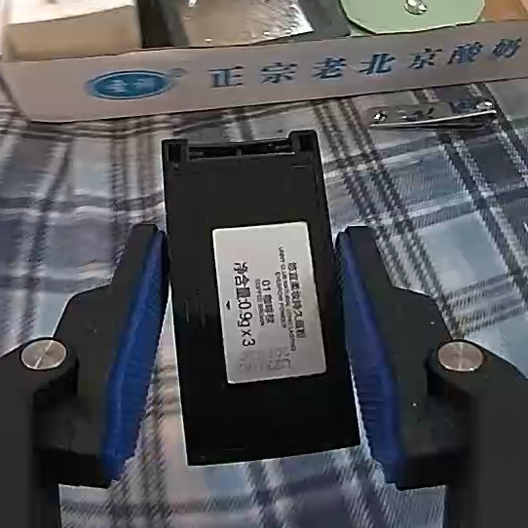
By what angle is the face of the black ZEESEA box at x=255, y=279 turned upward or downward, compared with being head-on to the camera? Upward by 11 degrees.
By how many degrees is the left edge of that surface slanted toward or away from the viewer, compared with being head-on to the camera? Toward the viewer by 5 degrees.
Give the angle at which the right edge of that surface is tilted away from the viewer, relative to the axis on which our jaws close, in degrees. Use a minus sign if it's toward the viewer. 4
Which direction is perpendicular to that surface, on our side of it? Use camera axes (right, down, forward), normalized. (0.11, -0.21, -0.97)
